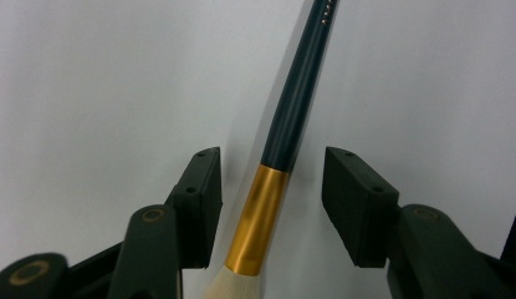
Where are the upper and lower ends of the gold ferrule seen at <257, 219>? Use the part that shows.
<274, 168> and <239, 273>
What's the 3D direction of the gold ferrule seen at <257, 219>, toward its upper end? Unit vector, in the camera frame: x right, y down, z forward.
[0.31, -0.95, -0.03]
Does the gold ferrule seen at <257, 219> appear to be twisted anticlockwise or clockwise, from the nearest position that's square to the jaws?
Clockwise.
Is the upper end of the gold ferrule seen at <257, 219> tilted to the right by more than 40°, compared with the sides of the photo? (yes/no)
No.
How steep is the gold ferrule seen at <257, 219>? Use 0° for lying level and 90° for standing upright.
2°.
